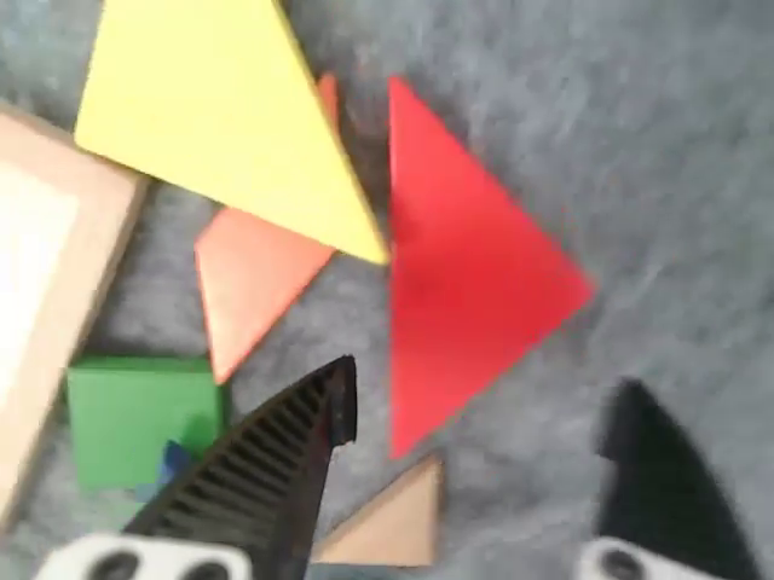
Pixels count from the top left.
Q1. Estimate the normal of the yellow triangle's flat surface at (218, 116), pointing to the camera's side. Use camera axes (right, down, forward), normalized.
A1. (-0.04, 0.21, -0.98)

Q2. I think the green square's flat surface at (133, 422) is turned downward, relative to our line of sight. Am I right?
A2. yes

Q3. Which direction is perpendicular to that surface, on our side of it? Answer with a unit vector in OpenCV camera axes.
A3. (0.08, 0.32, -0.94)

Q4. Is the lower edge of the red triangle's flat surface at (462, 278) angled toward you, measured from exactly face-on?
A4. no

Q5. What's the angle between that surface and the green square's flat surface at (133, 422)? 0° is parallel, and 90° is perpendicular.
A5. 3°

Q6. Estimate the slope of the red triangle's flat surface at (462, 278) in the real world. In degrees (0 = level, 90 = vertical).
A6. 0°

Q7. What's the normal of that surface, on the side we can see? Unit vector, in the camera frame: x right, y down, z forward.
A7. (0.03, 0.33, -0.94)

